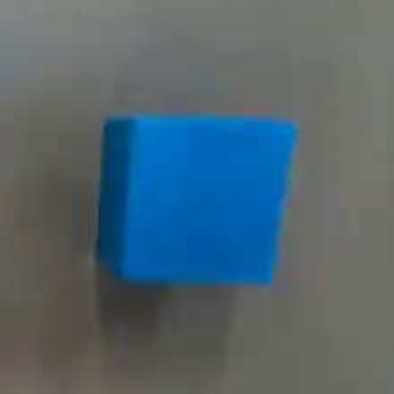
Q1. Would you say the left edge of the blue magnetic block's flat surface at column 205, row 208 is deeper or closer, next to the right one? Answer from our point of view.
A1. closer

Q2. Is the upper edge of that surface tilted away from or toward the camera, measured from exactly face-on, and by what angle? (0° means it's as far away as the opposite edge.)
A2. 5 degrees toward

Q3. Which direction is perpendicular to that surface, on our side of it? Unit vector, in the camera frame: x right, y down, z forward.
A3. x=0.26, y=0.07, z=-0.96

